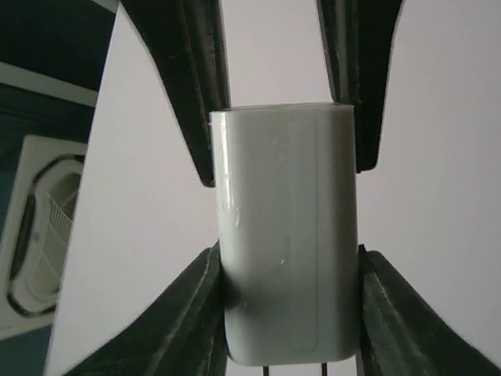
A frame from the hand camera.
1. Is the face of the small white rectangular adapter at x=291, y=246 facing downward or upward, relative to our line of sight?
down
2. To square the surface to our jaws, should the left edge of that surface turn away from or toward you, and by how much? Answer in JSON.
{"turn": "toward", "degrees": 1}
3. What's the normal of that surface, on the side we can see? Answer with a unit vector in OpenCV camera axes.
[-0.13, 0.20, -0.97]
